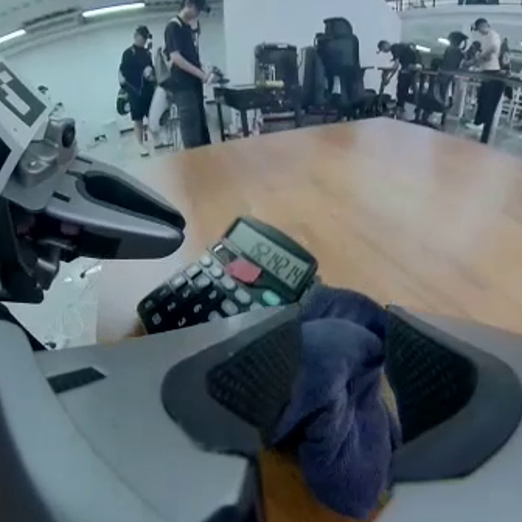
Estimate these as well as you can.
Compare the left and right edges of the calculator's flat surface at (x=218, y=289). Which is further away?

left

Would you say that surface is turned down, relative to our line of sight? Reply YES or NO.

NO

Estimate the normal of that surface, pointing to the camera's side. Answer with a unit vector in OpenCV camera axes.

x=-0.18, y=-0.60, z=-0.78

